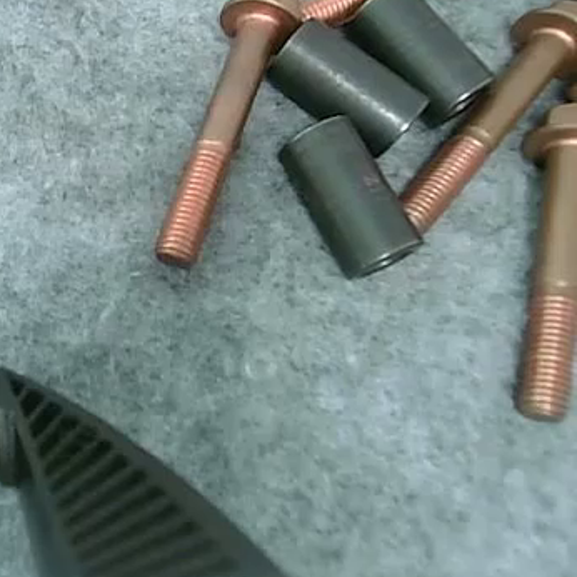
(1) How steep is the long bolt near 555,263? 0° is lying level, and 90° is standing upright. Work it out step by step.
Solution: Ends: upper 561,104; lower 547,421
Axis, lower to upper (right, down, forward): x=0.15, y=-0.93, z=0.33
Up: x=0.34, y=-0.31, z=-0.89
Result: 3 deg
